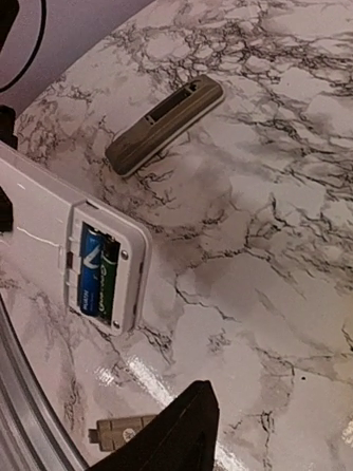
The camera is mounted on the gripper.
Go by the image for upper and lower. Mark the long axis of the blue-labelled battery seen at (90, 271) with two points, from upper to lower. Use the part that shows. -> (93, 226) and (88, 316)
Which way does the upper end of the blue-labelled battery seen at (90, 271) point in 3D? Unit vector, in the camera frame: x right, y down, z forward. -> [0.18, -0.91, -0.38]
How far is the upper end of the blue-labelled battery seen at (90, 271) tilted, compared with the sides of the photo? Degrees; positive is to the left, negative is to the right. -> -3
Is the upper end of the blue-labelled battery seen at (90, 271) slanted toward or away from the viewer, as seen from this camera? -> toward
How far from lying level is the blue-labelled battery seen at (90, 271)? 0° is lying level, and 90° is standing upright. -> 38°
